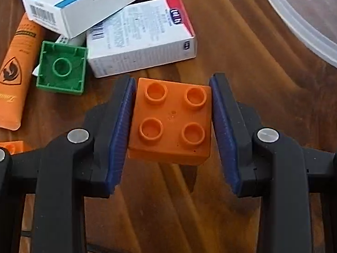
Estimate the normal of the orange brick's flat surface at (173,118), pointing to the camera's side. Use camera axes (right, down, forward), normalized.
[0.07, -0.22, -0.97]
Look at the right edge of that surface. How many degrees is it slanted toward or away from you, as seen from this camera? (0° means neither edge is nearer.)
5 degrees away
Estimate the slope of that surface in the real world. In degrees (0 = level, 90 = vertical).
12 degrees
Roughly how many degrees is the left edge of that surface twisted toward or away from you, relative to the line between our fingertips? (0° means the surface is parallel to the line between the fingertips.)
3 degrees toward
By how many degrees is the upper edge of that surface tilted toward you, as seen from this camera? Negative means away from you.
-15
